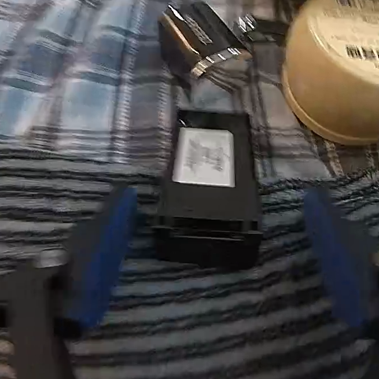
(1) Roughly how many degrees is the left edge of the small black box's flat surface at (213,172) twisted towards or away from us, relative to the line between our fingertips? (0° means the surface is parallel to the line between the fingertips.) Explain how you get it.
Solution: Normal (right, down, forward): x=-0.04, y=-0.65, z=-0.76
Line between the fingertips: x=1.00, y=0.01, z=-0.07
Result: 0°
